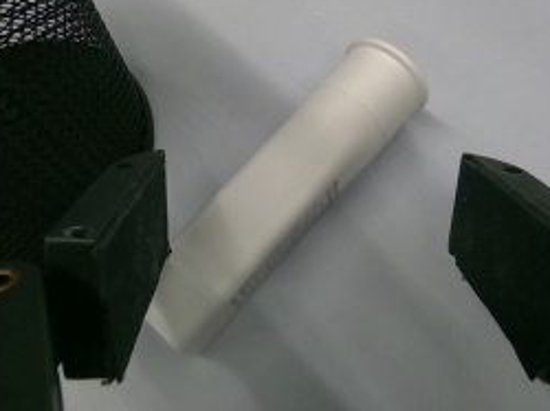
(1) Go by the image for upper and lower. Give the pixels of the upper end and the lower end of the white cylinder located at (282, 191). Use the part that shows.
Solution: (407, 56) and (154, 328)
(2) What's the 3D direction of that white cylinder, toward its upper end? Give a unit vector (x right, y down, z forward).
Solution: x=0.67, y=-0.72, z=0.16
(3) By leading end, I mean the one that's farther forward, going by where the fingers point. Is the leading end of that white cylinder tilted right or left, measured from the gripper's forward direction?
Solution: Right
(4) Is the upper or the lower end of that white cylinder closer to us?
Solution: Lower
